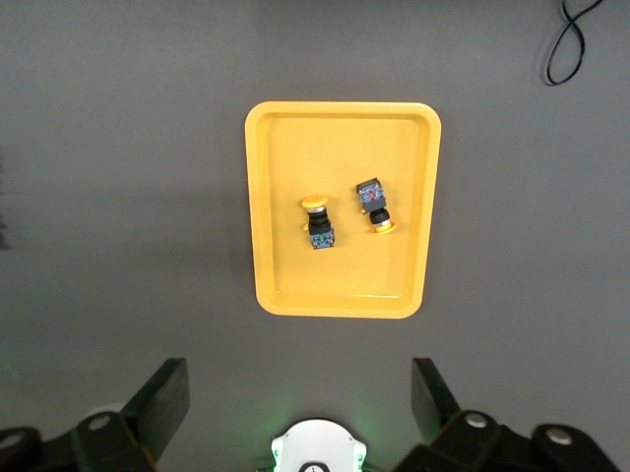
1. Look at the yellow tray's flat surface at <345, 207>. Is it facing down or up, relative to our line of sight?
Down
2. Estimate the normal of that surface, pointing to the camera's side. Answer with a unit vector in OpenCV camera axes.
x=-0.06, y=0.36, z=-0.93
